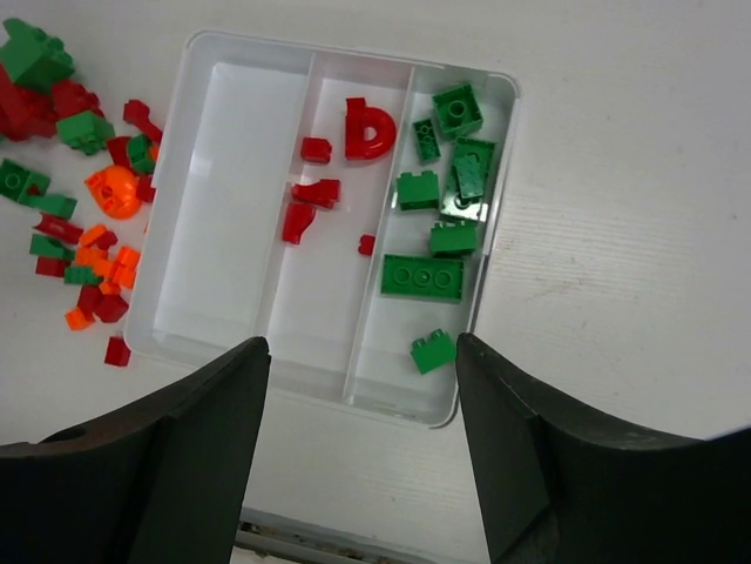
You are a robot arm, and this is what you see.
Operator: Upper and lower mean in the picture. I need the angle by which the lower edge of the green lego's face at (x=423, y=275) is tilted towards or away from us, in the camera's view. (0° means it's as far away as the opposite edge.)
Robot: Towards by 6°
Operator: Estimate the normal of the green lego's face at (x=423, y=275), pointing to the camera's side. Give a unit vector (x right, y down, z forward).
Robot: [-0.14, -0.10, -0.98]
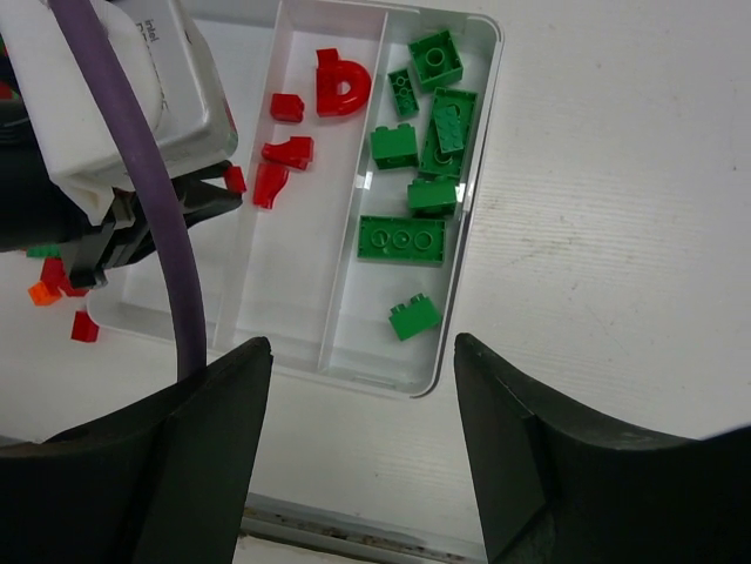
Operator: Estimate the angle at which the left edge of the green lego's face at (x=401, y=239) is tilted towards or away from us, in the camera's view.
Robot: Away by 5°
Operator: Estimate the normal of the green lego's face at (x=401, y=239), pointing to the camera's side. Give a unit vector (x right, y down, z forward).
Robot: [-0.15, 0.01, -0.99]
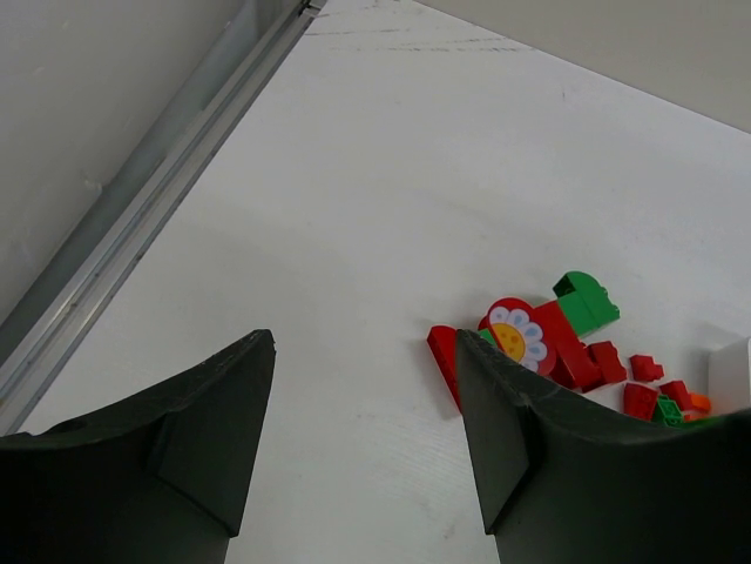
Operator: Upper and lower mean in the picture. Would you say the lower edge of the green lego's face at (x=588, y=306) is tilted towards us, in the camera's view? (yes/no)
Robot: Yes
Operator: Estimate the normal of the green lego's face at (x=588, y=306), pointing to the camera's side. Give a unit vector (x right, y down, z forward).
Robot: [0.02, -0.40, -0.92]
